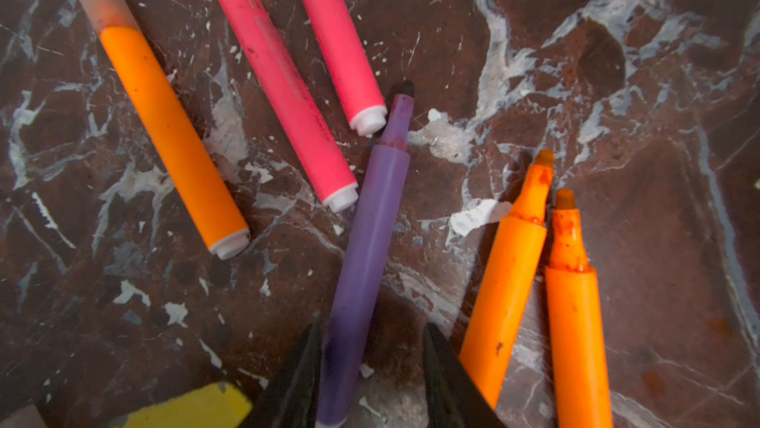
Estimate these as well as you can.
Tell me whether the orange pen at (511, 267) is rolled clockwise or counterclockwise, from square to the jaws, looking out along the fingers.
Clockwise
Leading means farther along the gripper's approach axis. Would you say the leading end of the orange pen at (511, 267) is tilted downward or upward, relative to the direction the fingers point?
Upward
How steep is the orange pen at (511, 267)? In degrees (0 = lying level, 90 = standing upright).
2°
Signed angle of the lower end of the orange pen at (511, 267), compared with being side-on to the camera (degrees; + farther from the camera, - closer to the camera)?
2
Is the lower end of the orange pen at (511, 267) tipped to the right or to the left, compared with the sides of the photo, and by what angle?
To the left by 17°
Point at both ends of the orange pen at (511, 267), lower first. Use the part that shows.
(473, 394) and (546, 149)
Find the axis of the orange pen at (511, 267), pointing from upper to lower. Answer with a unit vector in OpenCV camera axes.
[-0.34, 0.94, 0.02]
